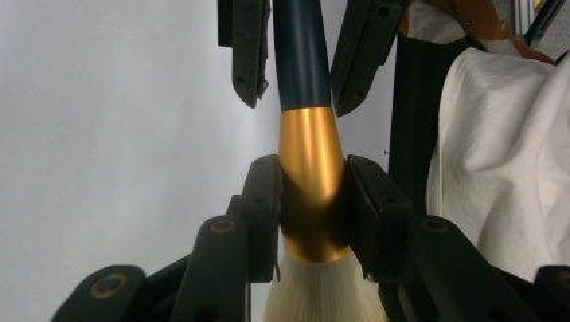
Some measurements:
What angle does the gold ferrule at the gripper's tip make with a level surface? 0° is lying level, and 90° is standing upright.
8°
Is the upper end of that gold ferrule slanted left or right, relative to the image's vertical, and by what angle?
left by 3°
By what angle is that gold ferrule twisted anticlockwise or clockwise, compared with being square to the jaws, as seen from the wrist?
anticlockwise by 3°
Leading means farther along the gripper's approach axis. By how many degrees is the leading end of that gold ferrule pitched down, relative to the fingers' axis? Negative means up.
-70
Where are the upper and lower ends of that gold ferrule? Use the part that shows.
(308, 107) and (317, 261)
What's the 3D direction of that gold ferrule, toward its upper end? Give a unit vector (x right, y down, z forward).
x=-0.05, y=-1.00, z=0.04
